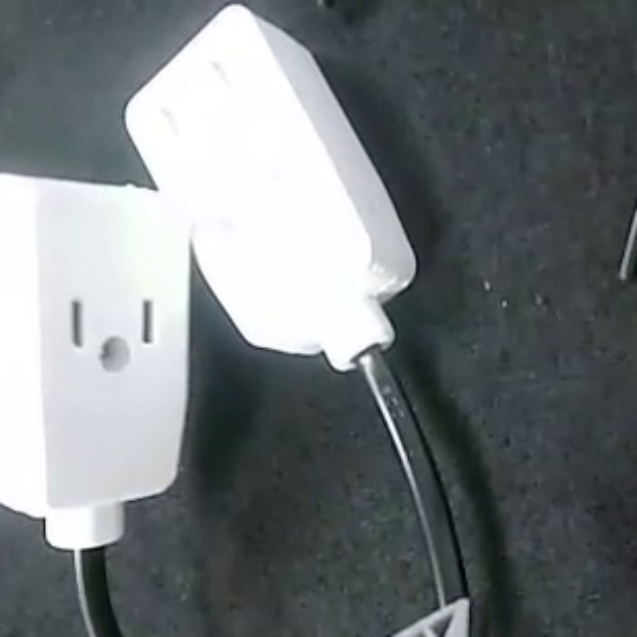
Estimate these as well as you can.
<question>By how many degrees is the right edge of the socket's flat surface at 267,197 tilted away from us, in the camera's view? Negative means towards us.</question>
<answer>-31</answer>
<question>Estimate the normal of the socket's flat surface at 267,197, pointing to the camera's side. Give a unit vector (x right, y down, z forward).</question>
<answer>(-0.48, -0.03, -0.88)</answer>
